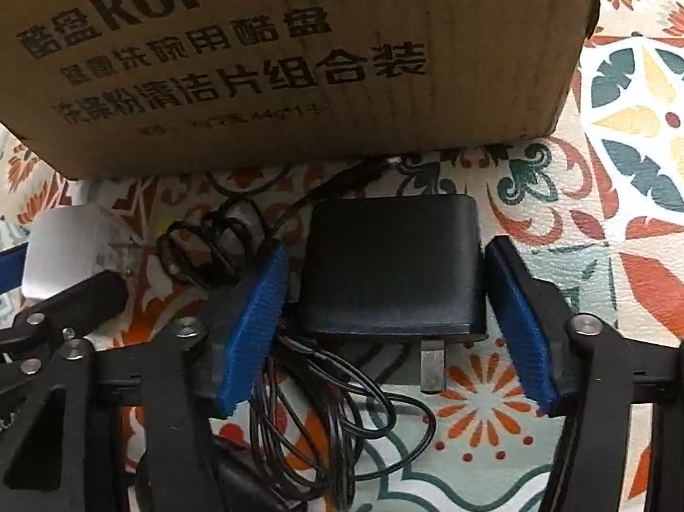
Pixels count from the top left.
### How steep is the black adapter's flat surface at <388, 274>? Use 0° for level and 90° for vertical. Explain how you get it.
Normal (right, down, forward): x=-0.23, y=-0.31, z=-0.92
Up: x=-0.24, y=-0.26, z=-0.94
Result: 3°

